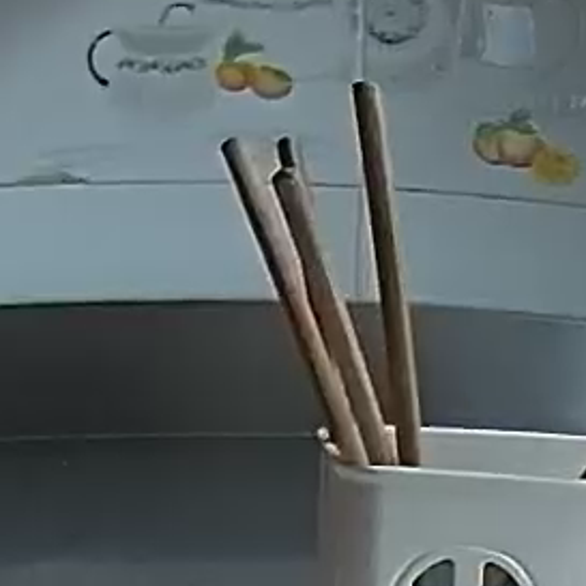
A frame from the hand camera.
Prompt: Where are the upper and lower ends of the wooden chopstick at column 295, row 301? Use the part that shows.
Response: column 231, row 137 and column 356, row 467

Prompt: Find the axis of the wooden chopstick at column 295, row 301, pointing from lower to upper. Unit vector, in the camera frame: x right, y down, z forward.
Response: x=-0.33, y=-0.93, z=0.13

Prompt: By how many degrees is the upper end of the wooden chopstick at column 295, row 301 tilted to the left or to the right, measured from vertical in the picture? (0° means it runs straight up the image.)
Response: 21° left.

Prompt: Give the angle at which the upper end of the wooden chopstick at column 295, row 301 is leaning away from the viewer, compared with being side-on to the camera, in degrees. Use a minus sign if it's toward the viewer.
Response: 7

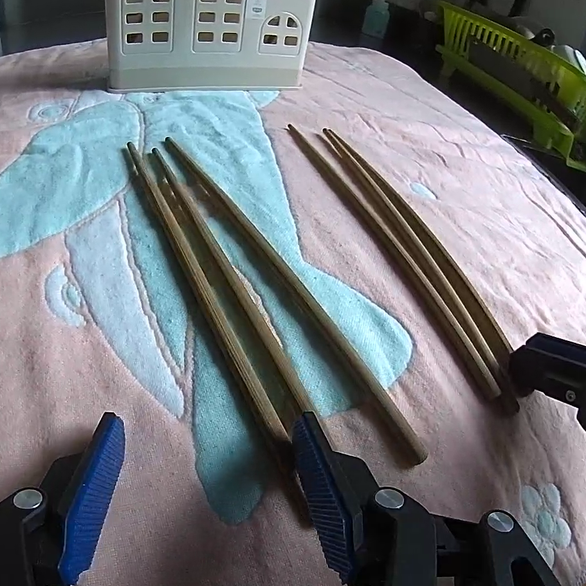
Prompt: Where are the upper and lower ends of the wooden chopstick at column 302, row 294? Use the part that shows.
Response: column 167, row 137 and column 423, row 460

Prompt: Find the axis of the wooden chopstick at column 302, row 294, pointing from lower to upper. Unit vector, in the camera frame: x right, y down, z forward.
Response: x=-0.55, y=-0.69, z=0.46

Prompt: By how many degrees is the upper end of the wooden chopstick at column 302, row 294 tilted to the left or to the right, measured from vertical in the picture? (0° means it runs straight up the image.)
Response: 38° left.

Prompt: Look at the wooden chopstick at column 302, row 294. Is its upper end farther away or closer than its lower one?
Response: Farther away.

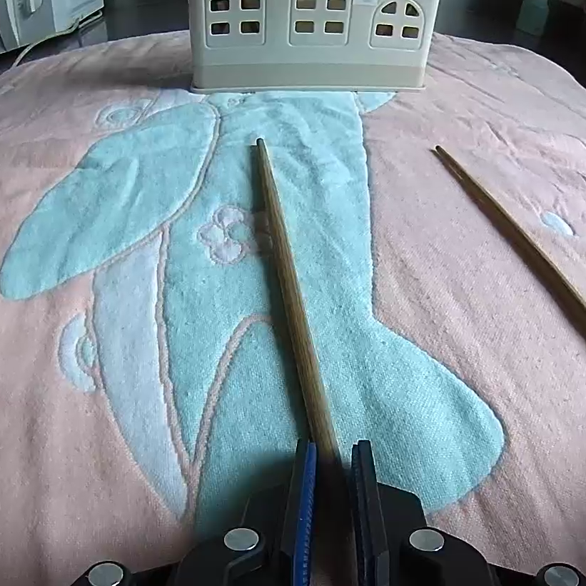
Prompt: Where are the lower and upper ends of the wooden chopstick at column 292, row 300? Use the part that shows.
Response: column 329, row 463 and column 259, row 138

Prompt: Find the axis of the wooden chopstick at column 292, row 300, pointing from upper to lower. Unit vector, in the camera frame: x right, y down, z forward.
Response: x=0.16, y=0.74, z=-0.66

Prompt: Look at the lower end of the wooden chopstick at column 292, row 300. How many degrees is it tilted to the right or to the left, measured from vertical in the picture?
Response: 12° right.

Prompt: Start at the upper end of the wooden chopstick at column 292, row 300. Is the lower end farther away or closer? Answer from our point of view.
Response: Closer.

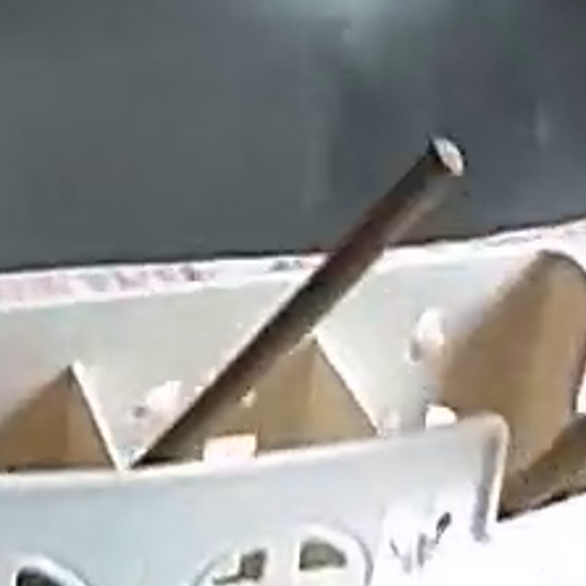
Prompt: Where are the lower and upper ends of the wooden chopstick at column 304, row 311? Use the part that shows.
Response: column 149, row 474 and column 455, row 144

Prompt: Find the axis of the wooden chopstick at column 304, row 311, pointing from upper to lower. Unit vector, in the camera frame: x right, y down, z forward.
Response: x=-0.58, y=0.64, z=0.50

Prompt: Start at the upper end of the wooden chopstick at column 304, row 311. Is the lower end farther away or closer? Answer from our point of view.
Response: Farther away.

